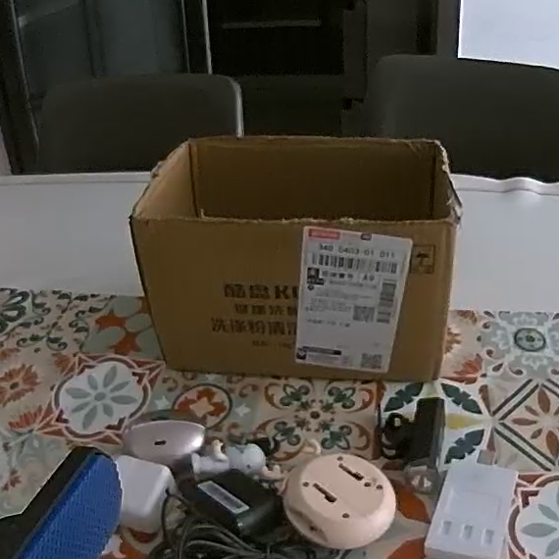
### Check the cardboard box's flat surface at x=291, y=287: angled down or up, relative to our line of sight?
down

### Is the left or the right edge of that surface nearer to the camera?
right

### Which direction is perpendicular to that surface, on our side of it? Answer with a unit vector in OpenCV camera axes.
[-0.17, 0.59, -0.79]

